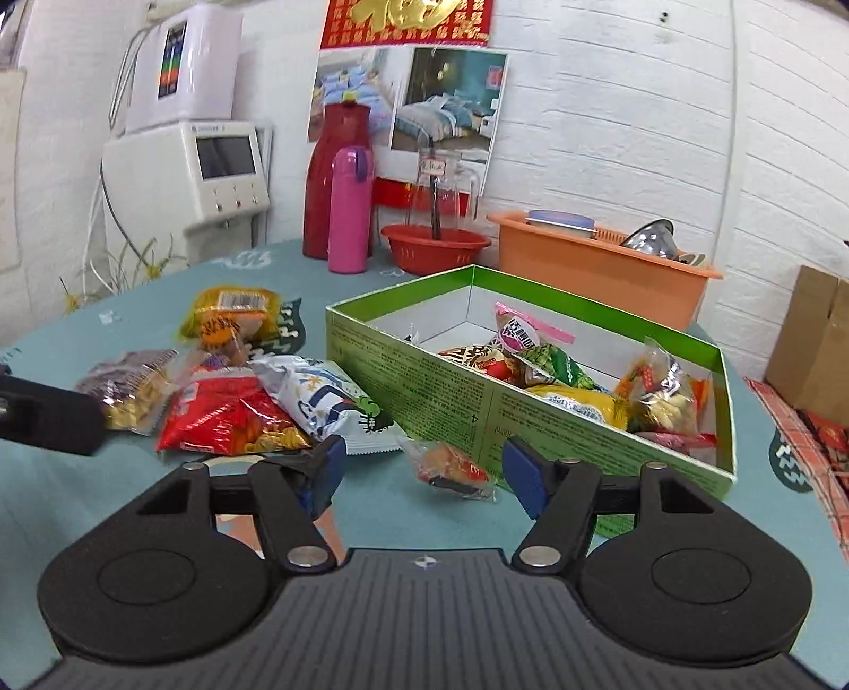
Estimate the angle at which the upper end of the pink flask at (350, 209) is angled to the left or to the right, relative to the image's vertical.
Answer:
4° to the right
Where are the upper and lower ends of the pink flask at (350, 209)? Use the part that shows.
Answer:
(355, 146) and (346, 273)
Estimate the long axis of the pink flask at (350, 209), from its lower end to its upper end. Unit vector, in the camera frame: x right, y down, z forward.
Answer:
[0.11, -0.89, -0.44]
